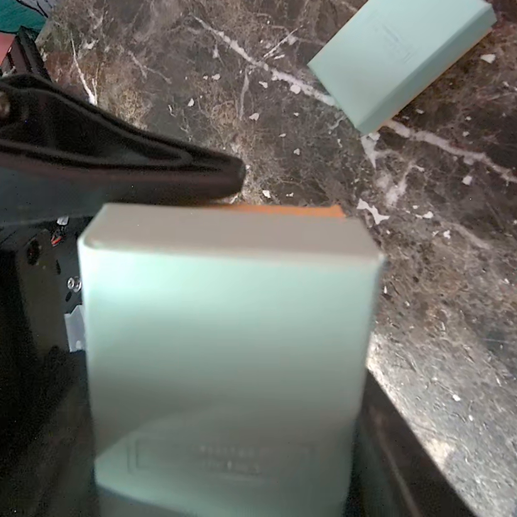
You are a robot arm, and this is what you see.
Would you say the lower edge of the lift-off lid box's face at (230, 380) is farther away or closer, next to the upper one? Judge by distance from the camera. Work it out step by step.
Normal (right, down, forward): x=0.04, y=0.43, z=-0.90
Result: Farther away
